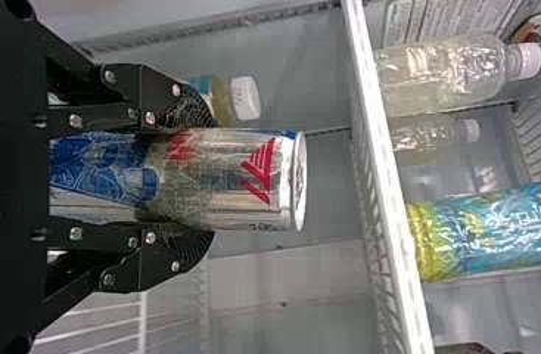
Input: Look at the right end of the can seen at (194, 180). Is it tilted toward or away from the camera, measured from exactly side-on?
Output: Toward the camera.
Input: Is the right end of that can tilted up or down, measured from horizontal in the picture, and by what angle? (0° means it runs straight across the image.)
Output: Down by 2°.
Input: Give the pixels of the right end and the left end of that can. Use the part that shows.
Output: (306, 183) and (49, 176)
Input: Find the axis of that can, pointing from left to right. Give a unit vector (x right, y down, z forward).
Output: (0.98, 0.03, -0.20)
